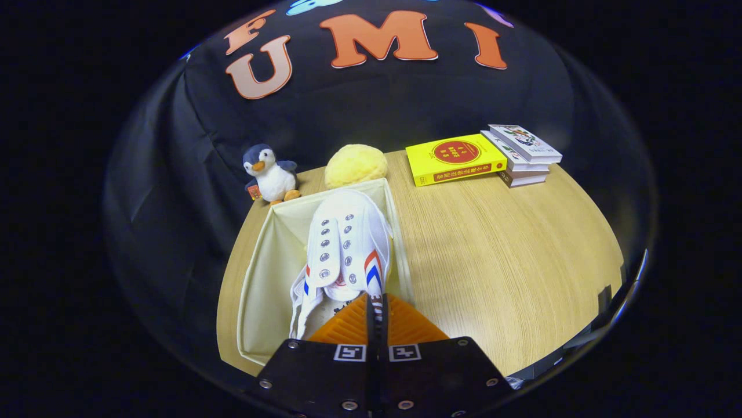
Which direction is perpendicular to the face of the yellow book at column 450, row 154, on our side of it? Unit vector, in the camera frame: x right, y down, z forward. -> [-0.35, -0.62, -0.70]
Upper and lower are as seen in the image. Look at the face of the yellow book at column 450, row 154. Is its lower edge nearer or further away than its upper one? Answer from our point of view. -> Nearer.
